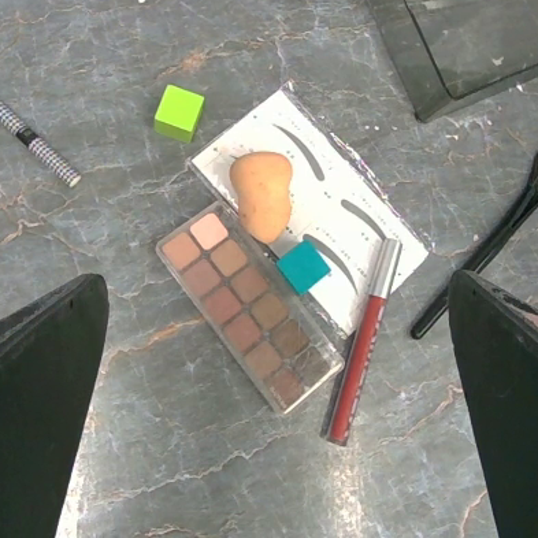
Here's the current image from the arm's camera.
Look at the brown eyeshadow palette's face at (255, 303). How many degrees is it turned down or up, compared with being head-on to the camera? up by 4 degrees
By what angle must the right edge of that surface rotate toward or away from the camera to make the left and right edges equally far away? turn it toward the camera by 9 degrees
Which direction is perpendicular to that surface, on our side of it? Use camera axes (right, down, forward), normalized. (0.17, -0.13, -0.98)
